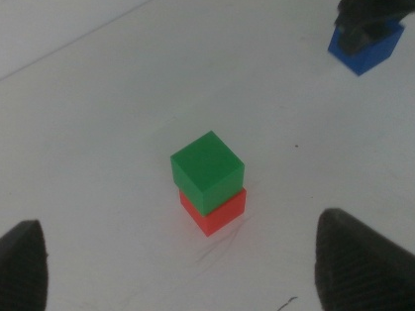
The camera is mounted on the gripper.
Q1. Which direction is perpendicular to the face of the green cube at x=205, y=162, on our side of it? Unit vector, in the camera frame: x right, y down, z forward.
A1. [-0.01, -0.47, -0.88]

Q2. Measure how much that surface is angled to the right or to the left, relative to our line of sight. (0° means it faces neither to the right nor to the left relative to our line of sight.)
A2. 1° left

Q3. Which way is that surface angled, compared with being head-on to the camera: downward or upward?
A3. Up

